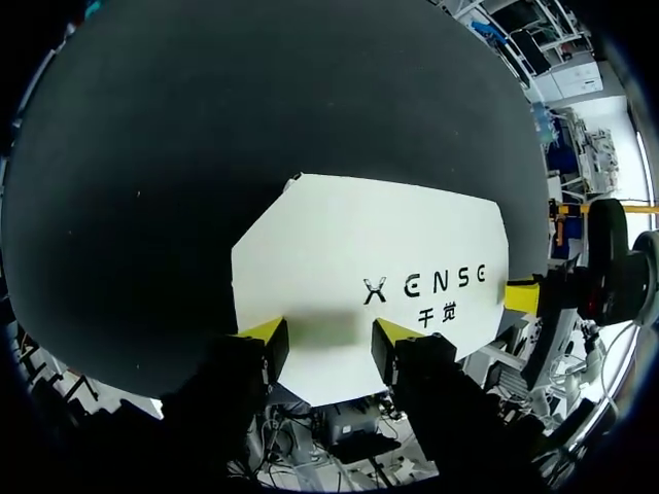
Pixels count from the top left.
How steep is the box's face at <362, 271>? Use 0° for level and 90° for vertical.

4°

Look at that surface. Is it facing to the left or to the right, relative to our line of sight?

To the right

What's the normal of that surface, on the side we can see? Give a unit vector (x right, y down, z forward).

[0.26, 0.00, -0.97]

